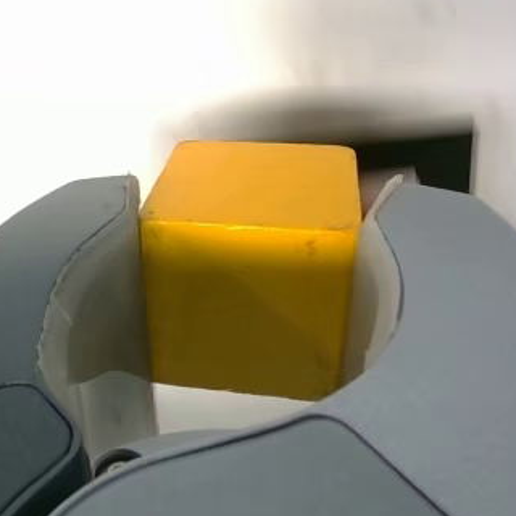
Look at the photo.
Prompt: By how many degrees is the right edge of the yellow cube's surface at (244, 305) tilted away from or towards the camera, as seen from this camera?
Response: 6° towards the camera.

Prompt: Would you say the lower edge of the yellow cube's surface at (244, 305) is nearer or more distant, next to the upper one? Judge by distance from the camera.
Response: More distant.

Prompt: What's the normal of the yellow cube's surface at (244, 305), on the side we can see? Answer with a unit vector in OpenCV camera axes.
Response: x=-0.07, y=0.50, z=-0.86

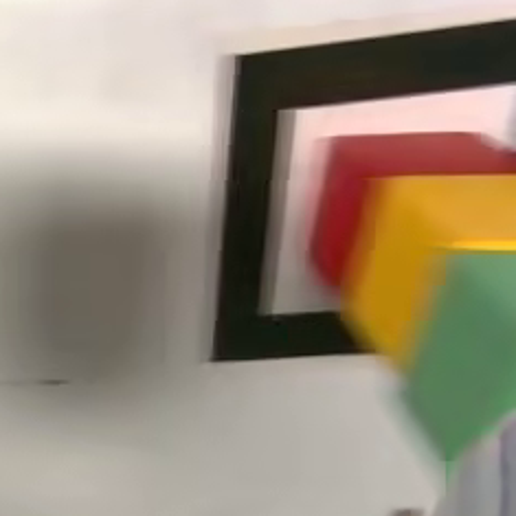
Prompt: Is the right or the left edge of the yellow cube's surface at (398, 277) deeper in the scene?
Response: The left edge.

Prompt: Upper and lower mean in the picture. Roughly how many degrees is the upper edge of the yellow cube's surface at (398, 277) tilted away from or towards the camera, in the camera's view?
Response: 4° towards the camera.

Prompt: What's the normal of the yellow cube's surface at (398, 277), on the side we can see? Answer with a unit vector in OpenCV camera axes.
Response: x=-0.96, y=0.03, z=-0.28

